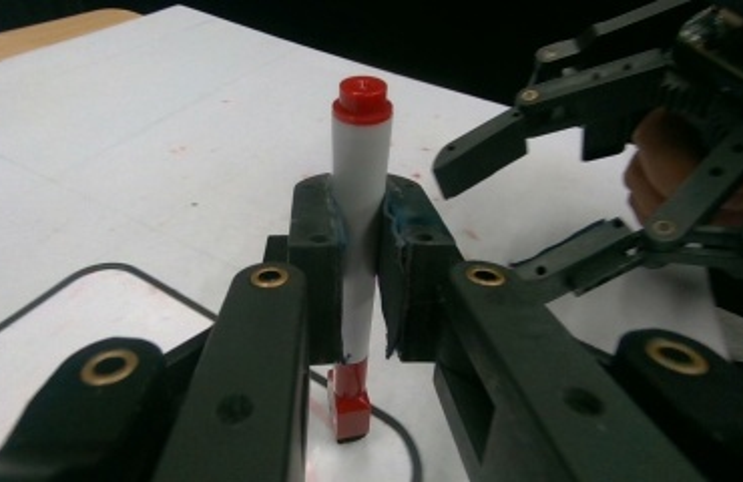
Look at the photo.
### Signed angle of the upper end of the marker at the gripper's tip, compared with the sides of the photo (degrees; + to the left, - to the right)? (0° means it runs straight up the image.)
-3

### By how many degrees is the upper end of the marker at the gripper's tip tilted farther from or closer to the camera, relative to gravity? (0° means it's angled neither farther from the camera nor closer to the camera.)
11° farther

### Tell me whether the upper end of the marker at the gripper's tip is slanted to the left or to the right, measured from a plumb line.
left

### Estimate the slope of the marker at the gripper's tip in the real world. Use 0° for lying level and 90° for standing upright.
76°

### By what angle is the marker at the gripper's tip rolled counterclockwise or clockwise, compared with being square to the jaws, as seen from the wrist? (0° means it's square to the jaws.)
0°

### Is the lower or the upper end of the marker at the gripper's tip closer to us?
upper

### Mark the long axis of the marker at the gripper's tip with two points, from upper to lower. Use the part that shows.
(366, 77) and (349, 441)

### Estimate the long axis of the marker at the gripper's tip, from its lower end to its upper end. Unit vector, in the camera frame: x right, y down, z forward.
(0.05, -0.86, -0.50)

